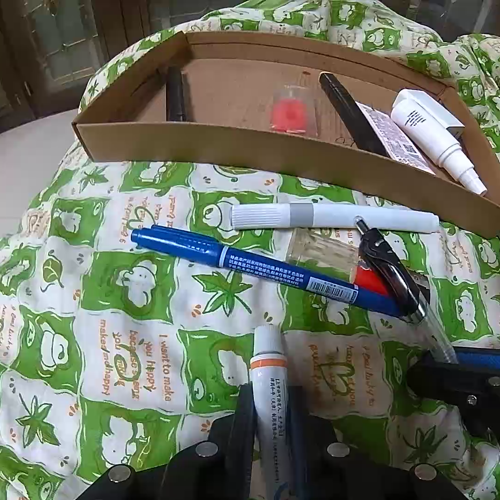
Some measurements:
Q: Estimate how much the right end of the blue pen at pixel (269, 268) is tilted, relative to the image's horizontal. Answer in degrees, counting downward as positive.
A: 17
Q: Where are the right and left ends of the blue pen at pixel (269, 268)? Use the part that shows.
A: (404, 313) and (131, 232)
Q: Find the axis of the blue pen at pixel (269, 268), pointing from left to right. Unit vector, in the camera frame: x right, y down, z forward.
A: (0.96, 0.28, -0.08)
